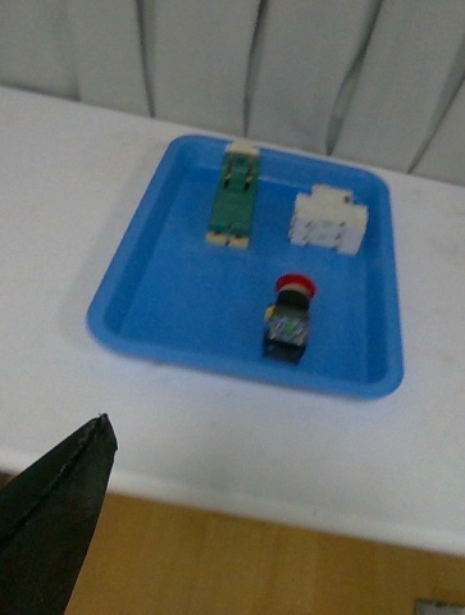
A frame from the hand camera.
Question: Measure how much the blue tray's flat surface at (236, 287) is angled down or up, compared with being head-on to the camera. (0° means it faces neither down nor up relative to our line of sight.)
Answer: up by 44 deg

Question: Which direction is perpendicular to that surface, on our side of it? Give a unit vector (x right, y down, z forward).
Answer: [0.10, -0.66, -0.75]

